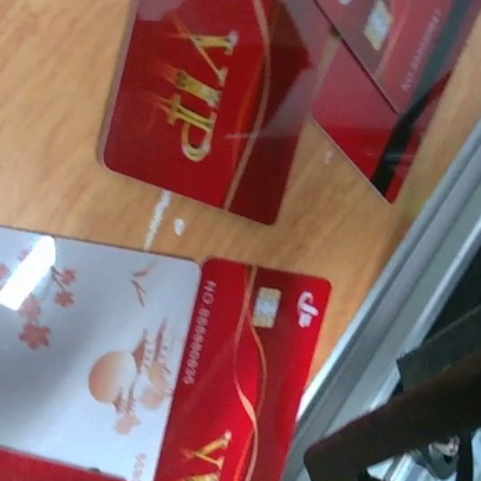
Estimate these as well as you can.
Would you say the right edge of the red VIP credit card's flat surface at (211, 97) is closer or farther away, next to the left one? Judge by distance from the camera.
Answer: farther away
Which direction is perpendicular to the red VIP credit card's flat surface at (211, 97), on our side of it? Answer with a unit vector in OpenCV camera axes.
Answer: x=0.68, y=0.15, z=-0.72
